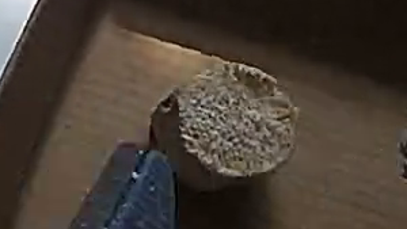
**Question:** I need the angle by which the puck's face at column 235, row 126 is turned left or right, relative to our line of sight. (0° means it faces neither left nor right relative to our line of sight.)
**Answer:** 20° right

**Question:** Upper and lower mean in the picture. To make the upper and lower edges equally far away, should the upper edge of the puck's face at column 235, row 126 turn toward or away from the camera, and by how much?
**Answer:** Turn it 12° toward the camera

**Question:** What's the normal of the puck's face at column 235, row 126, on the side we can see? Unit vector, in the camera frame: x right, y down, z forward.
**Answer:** (0.30, -0.20, -0.93)

